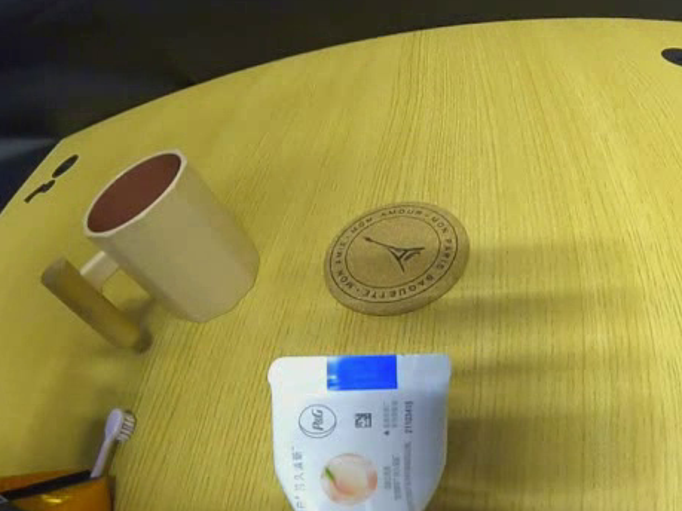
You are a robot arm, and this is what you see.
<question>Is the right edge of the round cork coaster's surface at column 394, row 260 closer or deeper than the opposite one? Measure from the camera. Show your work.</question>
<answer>Normal (right, down, forward): [-0.36, -0.62, -0.70]
Result: closer</answer>
